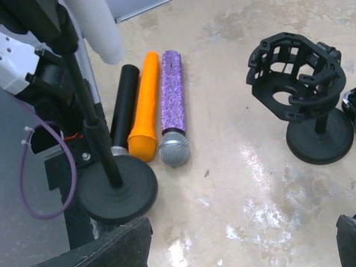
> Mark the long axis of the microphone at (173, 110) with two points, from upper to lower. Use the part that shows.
(172, 50) and (174, 166)
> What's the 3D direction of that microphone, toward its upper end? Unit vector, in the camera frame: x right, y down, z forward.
[-0.01, -0.81, 0.59]
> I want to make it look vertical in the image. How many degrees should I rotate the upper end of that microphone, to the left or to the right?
Turn it to the right by 1°.
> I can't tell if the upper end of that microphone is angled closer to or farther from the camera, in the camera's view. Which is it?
Farther from the camera.
